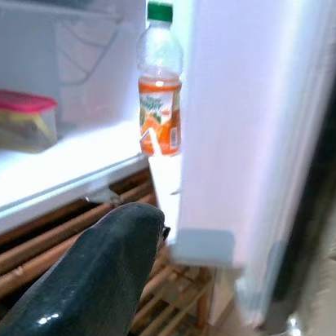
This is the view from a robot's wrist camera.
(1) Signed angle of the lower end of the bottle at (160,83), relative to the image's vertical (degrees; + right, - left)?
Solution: 1
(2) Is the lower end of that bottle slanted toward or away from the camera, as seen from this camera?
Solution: Away
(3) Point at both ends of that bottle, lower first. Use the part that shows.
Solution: (161,155) and (159,2)
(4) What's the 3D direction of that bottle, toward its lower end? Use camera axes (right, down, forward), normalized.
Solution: x=-0.01, y=0.90, z=0.45
